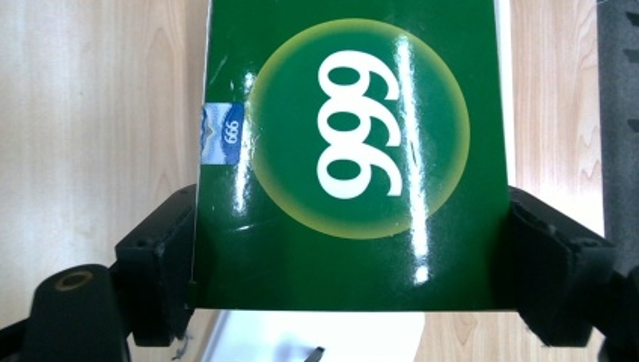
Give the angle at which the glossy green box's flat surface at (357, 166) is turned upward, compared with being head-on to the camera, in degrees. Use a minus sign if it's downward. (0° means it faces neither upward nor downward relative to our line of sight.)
9
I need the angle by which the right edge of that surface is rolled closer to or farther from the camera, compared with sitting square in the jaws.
1 degree closer.
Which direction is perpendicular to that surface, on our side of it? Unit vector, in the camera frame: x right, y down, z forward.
(0.00, -0.11, -0.99)
